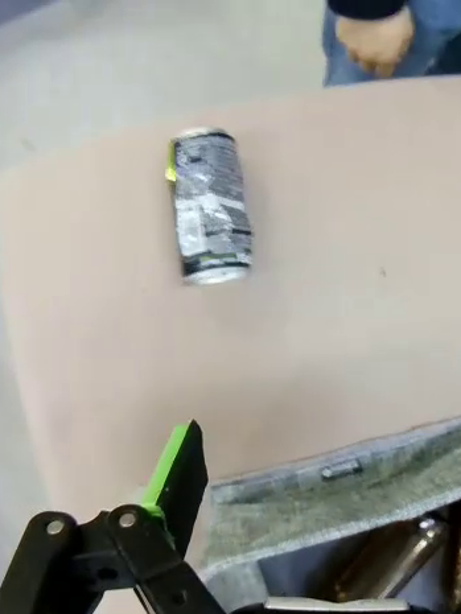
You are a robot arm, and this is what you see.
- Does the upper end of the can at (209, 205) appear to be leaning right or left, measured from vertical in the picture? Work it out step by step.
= Ends: upper (198, 128); lower (221, 281)
Result: Left
